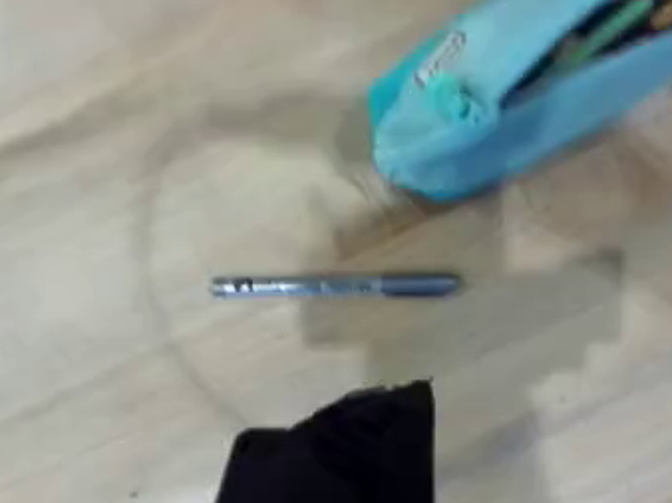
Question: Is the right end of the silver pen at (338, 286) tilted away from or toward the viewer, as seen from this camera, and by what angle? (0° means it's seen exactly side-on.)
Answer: toward by 5 degrees

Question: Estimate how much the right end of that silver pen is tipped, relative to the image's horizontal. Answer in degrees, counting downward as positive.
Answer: 0

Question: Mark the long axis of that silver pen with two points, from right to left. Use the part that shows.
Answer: (460, 285) and (211, 287)

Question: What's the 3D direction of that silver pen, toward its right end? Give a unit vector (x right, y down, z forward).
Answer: x=1.00, y=-0.02, z=-0.10

